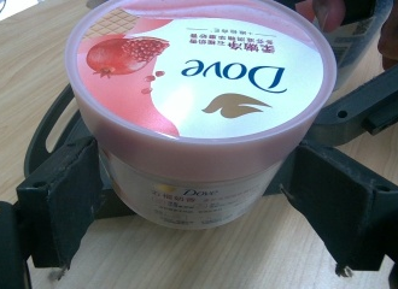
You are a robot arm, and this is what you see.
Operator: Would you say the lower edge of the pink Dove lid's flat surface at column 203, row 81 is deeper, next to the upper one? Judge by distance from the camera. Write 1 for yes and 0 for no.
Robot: 0
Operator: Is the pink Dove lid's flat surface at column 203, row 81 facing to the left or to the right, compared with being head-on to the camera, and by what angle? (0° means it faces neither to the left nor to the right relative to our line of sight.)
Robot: 8° to the right.
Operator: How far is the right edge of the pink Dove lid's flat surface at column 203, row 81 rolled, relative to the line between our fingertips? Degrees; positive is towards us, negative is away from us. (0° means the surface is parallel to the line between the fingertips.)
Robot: -1
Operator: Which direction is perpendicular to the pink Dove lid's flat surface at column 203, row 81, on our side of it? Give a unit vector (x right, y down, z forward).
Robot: x=0.10, y=-0.57, z=-0.82
